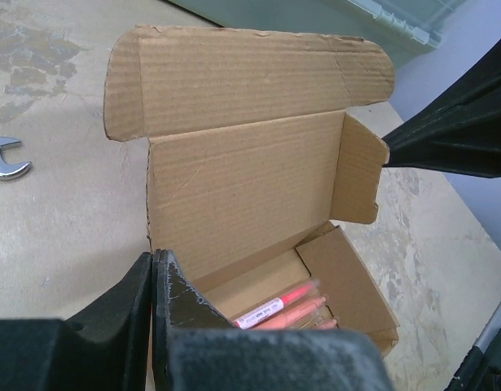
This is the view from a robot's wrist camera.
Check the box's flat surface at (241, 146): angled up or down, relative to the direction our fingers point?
Up
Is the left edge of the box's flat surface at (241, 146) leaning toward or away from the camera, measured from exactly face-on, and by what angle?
Toward by 45 deg
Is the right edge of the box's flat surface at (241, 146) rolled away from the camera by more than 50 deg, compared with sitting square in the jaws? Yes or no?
No
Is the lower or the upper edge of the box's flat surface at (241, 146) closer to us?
Upper
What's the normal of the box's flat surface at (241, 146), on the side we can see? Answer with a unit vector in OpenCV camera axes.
(0.71, 0.27, -0.65)
